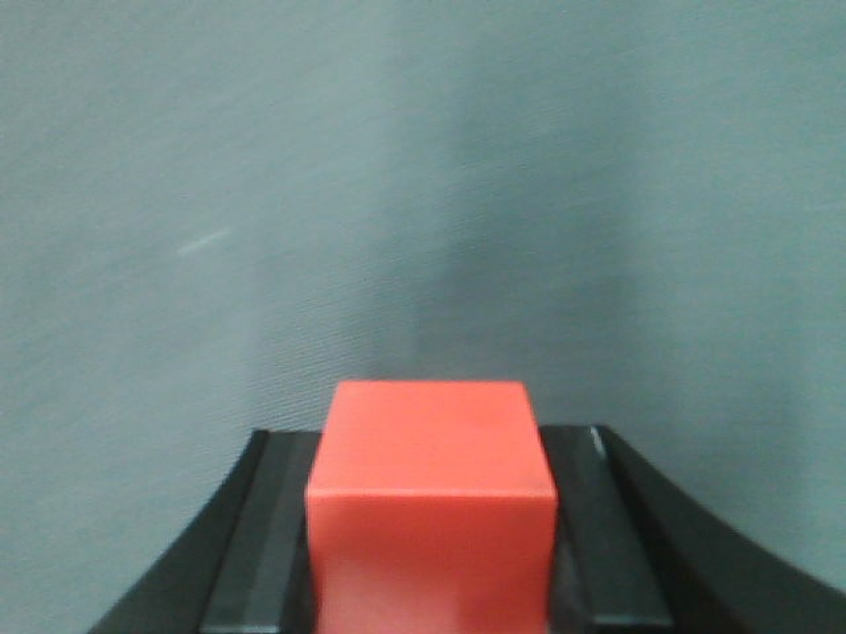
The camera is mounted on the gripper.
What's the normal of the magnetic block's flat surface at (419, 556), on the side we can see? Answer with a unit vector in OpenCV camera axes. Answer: [0.06, 0.33, -0.94]
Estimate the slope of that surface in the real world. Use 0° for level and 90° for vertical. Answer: 30 degrees
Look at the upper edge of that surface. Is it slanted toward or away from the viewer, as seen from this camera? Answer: toward
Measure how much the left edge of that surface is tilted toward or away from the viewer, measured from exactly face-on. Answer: 4 degrees toward
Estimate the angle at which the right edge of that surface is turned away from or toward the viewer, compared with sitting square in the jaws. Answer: 3 degrees away
